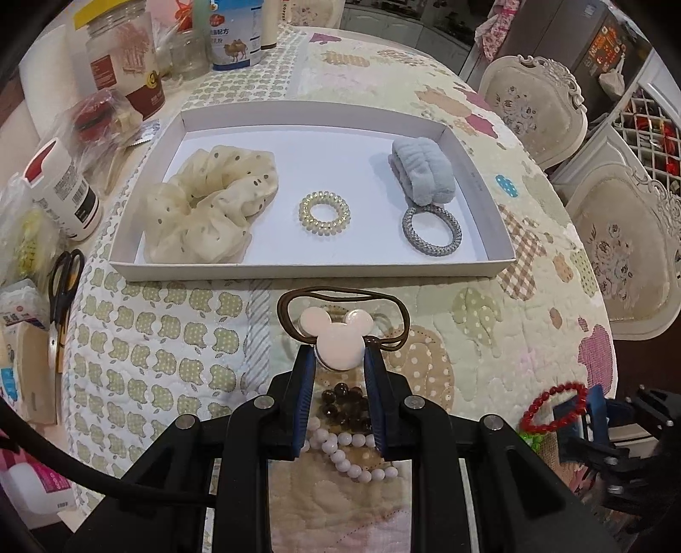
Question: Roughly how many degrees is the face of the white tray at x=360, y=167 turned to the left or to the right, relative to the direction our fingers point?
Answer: 11 deg to the right

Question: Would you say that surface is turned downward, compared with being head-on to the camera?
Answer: no

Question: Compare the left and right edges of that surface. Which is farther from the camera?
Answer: the right edge

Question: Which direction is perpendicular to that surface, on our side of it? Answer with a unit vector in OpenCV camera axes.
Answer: x=0.16, y=-0.42, z=-0.89

